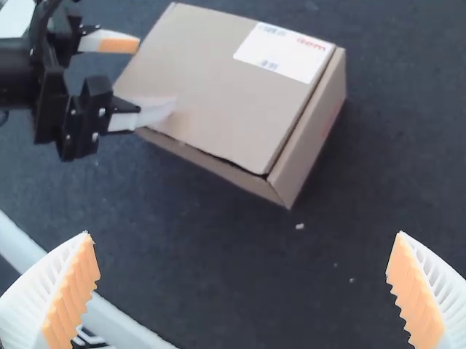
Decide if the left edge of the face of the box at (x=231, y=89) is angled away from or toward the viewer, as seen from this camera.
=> away from the viewer
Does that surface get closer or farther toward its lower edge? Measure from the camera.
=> closer
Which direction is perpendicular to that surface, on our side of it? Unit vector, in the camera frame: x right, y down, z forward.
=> x=-0.27, y=-0.28, z=-0.92
